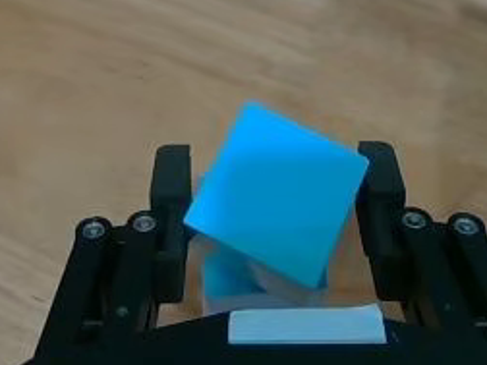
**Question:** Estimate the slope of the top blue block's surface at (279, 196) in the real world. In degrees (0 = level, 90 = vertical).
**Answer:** 4°

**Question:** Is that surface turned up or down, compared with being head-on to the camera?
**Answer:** up

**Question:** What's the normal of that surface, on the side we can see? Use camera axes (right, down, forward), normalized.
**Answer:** [0.02, -0.24, -0.97]

